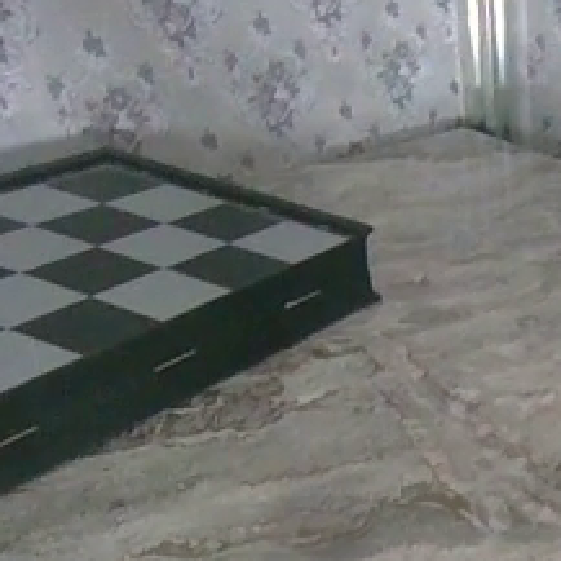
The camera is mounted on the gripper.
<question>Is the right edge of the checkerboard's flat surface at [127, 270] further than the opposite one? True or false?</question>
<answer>False.</answer>
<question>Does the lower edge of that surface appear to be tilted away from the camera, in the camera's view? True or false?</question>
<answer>False.</answer>
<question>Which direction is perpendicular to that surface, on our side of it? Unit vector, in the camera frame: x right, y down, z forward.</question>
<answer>[-0.11, -0.91, -0.41]</answer>
